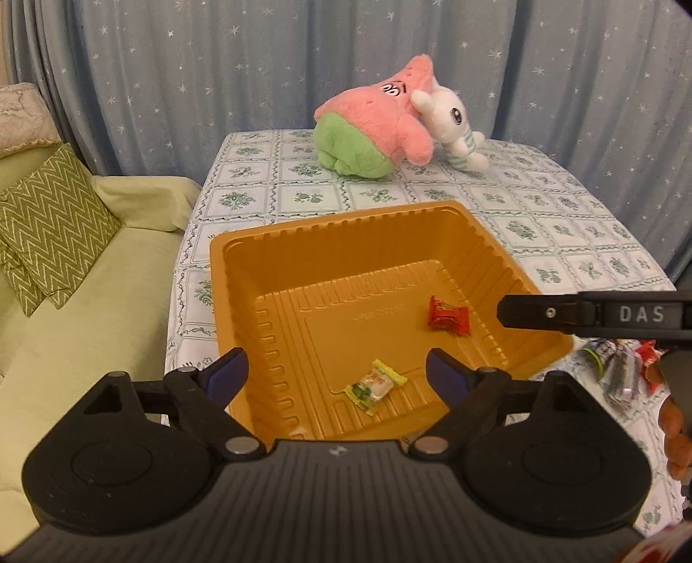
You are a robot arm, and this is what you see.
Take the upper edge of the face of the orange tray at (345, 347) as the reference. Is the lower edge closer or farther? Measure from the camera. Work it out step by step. Normal (right, down, forward): [0.07, -0.68, -0.73]
Result: Closer.
